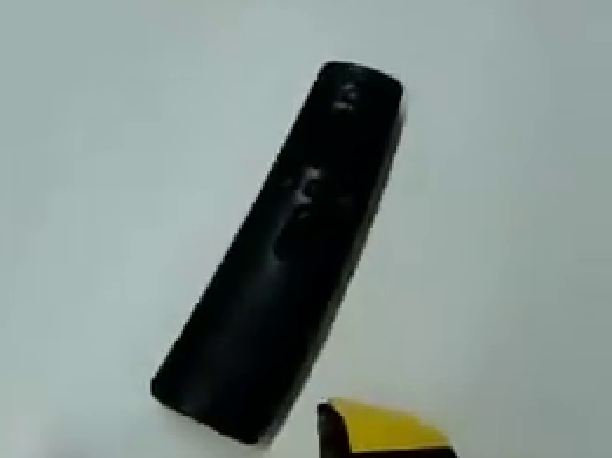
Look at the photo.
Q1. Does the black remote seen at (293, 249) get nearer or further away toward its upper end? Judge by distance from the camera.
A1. Further away.

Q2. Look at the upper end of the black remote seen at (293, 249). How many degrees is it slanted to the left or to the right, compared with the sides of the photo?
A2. 25° right.

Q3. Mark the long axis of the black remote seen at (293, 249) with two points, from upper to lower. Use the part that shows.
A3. (366, 66) and (202, 425)

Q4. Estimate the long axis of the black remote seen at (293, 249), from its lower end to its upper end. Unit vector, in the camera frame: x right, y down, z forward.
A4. (0.36, -0.83, 0.43)

